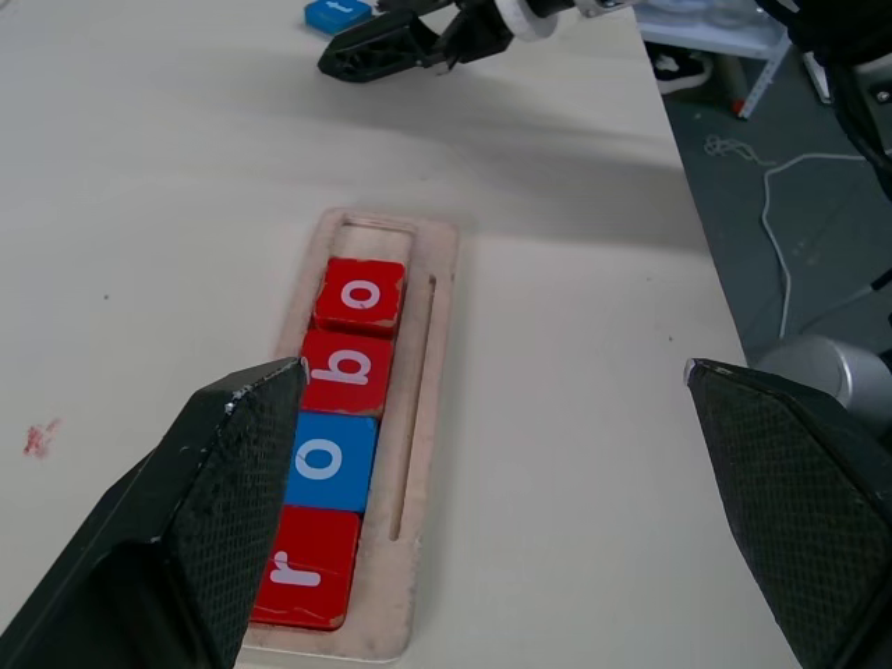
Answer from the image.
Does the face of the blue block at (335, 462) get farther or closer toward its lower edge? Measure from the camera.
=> Closer
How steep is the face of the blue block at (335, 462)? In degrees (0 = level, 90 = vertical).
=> 2°
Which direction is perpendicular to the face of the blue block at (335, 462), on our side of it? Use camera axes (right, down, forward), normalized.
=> x=0.13, y=-0.55, z=-0.82
